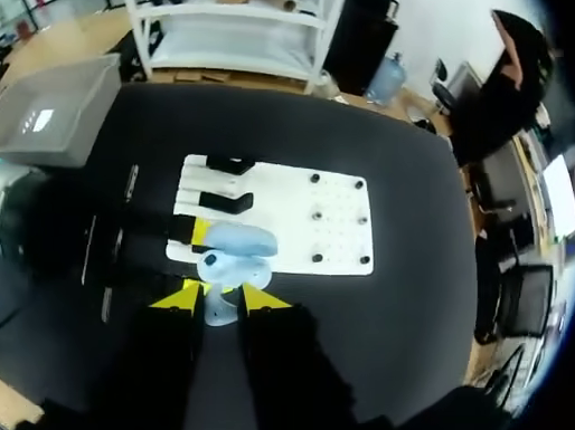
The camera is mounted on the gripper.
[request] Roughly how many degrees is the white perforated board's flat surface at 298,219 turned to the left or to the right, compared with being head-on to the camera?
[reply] 19 deg to the right
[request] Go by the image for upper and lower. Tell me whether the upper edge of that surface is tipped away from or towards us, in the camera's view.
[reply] away from us
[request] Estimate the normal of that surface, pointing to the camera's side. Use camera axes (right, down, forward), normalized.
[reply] (0.27, -0.32, -0.91)
